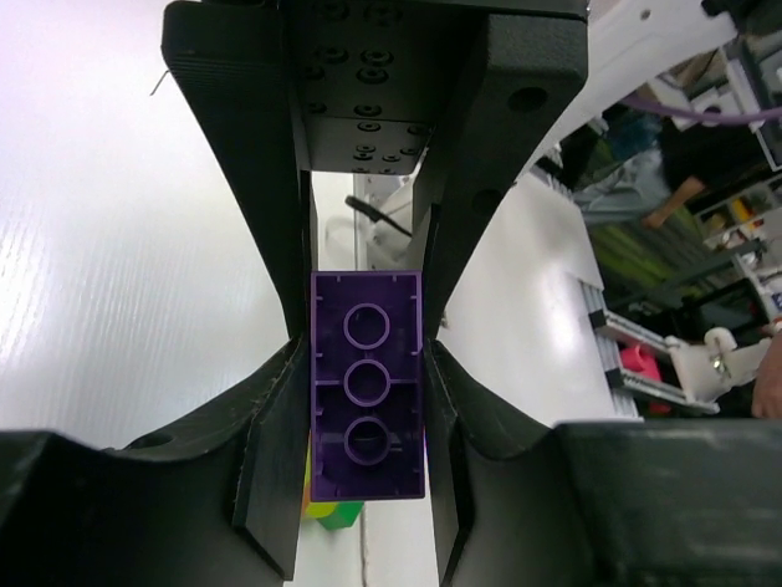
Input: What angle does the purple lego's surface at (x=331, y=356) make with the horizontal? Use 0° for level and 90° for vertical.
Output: 45 degrees
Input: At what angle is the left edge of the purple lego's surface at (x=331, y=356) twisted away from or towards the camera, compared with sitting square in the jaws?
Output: 2 degrees towards
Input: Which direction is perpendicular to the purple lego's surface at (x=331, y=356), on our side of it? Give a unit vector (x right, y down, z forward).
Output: x=0.04, y=-0.08, z=-1.00
